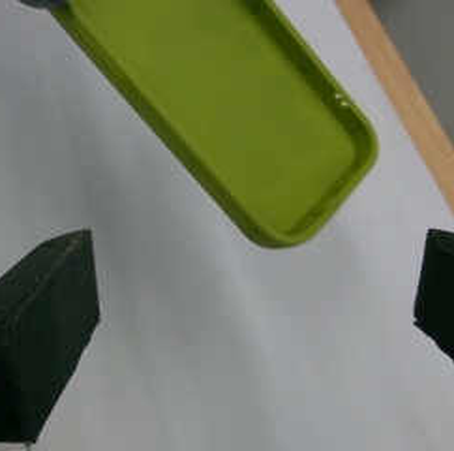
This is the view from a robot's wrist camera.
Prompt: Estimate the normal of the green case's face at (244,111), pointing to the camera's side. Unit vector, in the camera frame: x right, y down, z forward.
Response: x=0.37, y=-0.22, z=-0.90

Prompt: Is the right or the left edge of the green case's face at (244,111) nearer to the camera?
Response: the left edge

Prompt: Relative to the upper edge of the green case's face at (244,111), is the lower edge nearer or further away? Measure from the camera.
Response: nearer

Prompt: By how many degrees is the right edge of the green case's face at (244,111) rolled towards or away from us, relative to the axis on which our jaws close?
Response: away from us by 20°

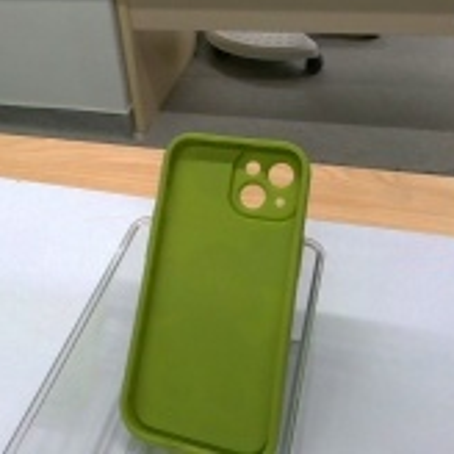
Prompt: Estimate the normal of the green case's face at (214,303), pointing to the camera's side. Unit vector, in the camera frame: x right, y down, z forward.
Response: x=-0.15, y=-0.15, z=-0.98

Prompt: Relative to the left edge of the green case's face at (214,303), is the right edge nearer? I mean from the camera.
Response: yep

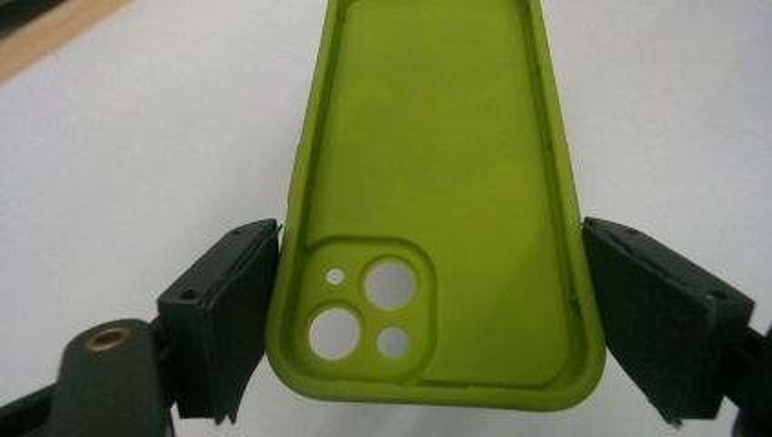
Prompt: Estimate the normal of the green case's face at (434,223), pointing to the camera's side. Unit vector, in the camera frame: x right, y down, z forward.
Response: x=-0.04, y=-0.46, z=-0.89

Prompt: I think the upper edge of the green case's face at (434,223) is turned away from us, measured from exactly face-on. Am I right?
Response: yep

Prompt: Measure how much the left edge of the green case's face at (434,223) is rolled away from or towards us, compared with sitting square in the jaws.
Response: away from us by 2°

